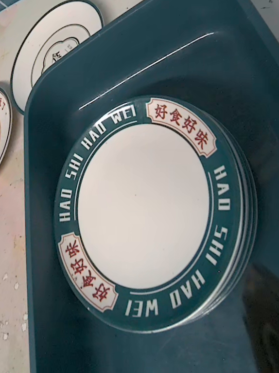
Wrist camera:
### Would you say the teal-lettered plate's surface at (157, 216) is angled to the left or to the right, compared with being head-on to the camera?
to the left

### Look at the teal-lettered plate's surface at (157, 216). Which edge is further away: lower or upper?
the upper edge

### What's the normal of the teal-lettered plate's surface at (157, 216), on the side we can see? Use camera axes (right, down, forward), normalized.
[-0.47, -0.22, -0.85]

